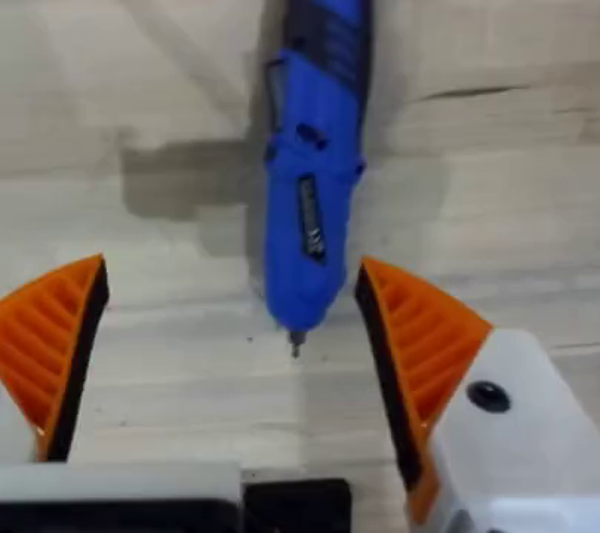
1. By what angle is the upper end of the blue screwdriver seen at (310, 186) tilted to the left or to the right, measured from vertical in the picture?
4° right
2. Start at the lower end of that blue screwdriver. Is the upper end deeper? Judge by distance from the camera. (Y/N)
N
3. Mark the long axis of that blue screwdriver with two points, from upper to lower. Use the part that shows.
(324, 0) and (298, 356)
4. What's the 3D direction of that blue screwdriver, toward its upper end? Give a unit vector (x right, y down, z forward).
[0.07, -0.94, -0.34]
